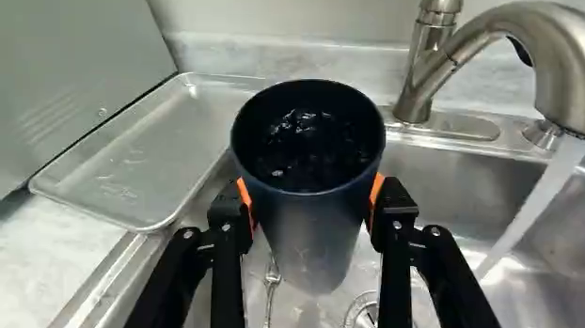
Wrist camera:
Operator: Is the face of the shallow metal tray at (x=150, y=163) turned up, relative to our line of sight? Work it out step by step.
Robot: Normal (right, down, forward): x=-0.10, y=-0.68, z=-0.73
Result: Yep
